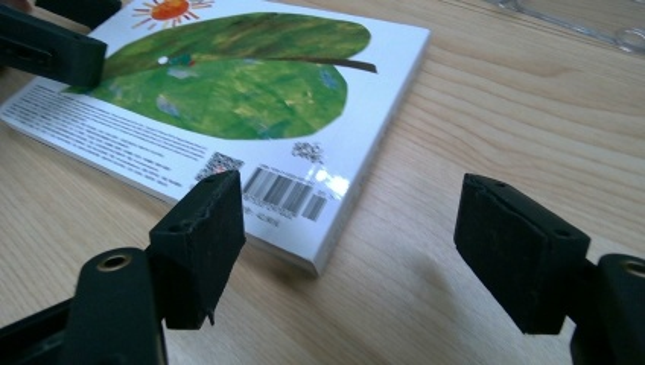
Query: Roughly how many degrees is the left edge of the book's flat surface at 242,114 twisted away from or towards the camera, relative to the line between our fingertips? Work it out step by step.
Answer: Normal (right, down, forward): x=-0.11, y=-0.51, z=-0.85
Line between the fingertips: x=1.00, y=0.01, z=0.01
Result: 7° away
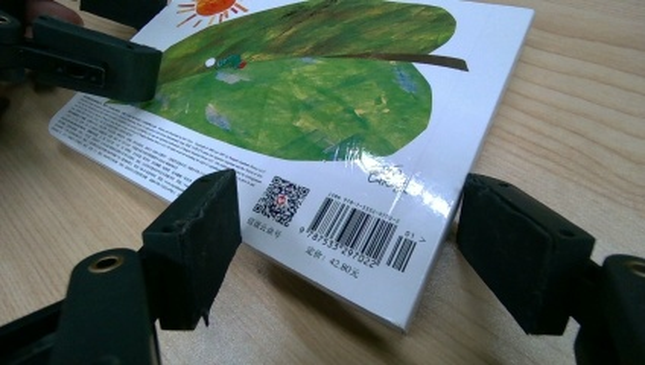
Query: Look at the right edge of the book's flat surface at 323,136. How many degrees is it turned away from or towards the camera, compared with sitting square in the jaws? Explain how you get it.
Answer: Normal (right, down, forward): x=-0.22, y=-0.45, z=-0.86
Line between the fingertips: x=1.00, y=0.01, z=0.01
Result: 13° towards
